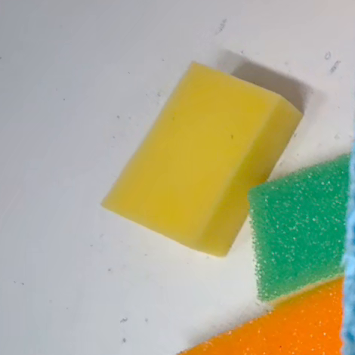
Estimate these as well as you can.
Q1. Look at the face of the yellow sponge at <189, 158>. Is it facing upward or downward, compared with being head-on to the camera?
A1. up

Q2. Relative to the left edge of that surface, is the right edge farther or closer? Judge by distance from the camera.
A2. closer

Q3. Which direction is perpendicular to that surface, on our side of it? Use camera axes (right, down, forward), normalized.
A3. x=-0.59, y=-0.30, z=-0.75

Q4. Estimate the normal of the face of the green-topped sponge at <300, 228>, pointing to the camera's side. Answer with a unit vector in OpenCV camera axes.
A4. x=-0.61, y=-0.29, z=-0.74

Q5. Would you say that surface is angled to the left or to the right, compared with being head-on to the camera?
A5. left

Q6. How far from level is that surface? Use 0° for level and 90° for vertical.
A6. 2 degrees

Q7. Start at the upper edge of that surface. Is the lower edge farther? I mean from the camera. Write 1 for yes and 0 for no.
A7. 0

